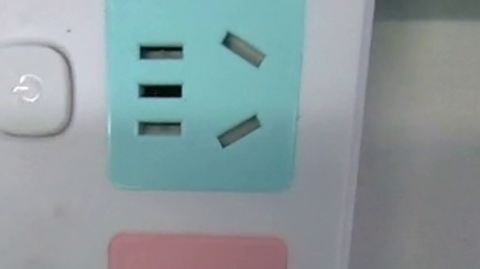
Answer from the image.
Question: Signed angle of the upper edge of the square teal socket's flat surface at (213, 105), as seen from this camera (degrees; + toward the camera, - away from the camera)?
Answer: -8

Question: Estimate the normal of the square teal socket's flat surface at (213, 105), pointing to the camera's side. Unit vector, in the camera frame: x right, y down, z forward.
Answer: x=0.02, y=-0.09, z=-1.00

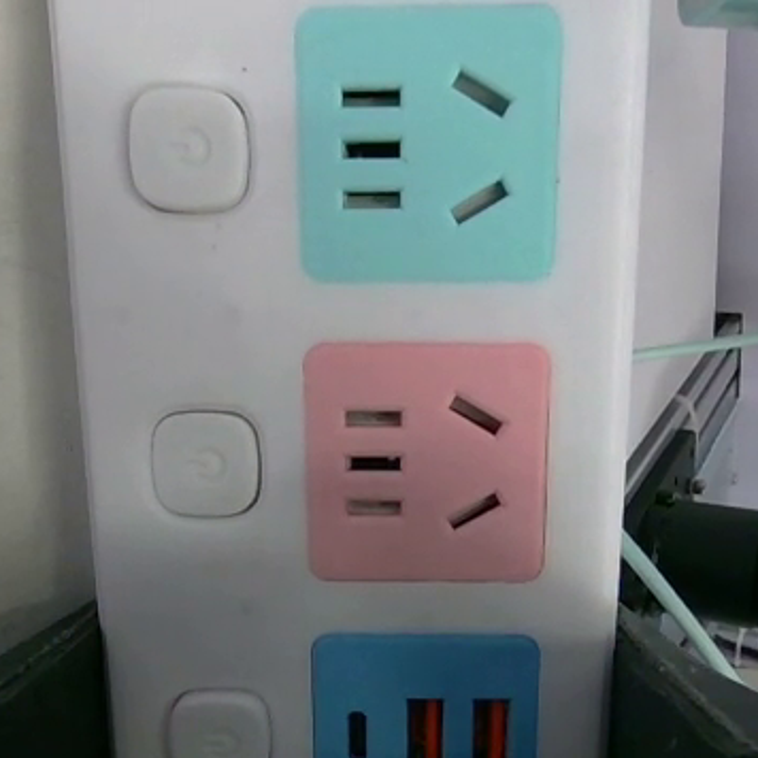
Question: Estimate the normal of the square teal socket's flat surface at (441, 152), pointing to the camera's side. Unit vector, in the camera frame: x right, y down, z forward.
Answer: x=-0.05, y=0.02, z=-1.00

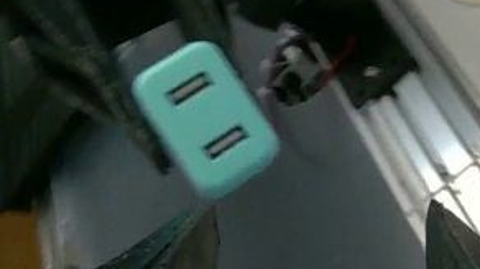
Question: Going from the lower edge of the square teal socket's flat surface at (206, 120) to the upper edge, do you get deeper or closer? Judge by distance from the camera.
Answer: deeper

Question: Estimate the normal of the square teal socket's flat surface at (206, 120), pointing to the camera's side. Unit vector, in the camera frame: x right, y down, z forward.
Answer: x=0.06, y=-0.16, z=-0.98

